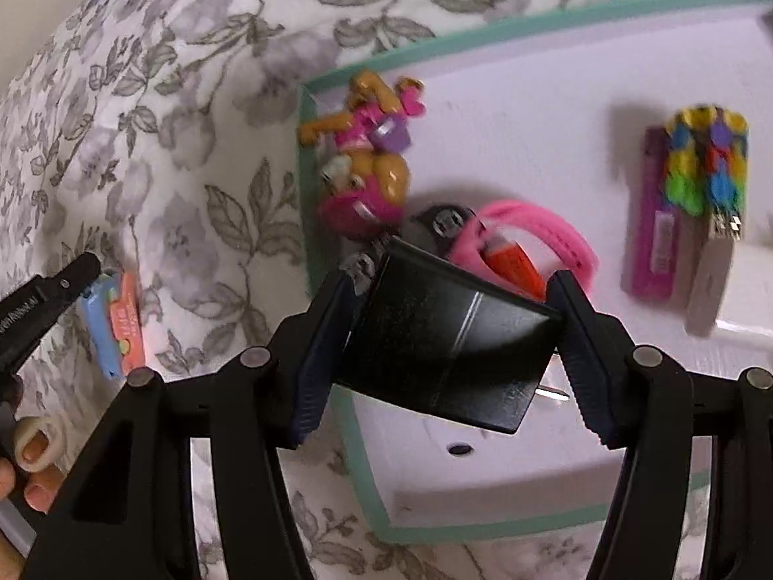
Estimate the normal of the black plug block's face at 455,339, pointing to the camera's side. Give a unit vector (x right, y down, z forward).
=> x=0.03, y=0.08, z=-1.00
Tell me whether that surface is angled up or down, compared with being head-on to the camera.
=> down
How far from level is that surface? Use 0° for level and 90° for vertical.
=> 20°
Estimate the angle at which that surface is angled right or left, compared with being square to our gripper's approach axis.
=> right by 11°
